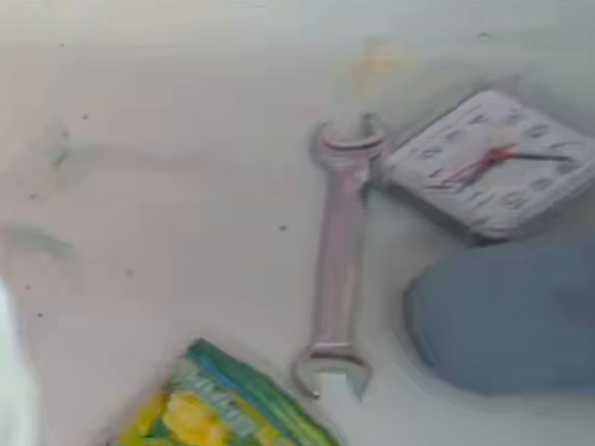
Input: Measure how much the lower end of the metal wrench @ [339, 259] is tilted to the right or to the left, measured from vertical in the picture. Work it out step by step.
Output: Ends: lower [325, 398]; upper [354, 116]
Result: To the left by 6°.
